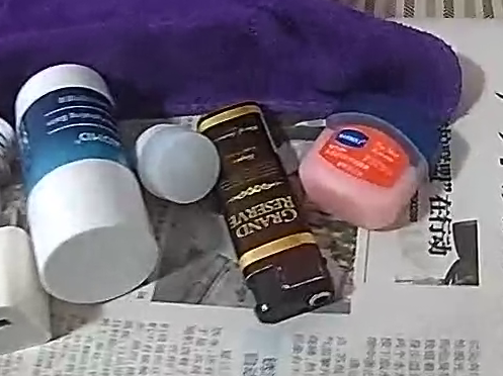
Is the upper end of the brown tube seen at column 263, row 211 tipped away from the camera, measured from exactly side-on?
yes
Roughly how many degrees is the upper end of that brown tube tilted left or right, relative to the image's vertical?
left by 17°
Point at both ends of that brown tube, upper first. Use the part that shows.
column 233, row 105 and column 296, row 316
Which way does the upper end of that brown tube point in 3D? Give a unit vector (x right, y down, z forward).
(-0.22, -0.76, 0.61)
